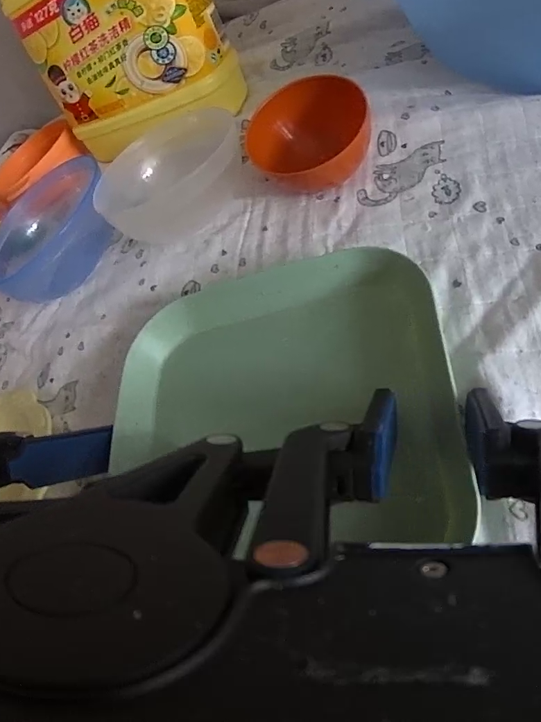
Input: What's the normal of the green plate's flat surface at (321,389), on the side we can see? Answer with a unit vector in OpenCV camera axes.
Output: x=-0.43, y=-0.48, z=-0.76
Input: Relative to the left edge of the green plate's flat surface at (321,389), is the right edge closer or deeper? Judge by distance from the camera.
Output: Closer
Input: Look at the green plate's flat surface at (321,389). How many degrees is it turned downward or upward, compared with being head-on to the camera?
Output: 28° up
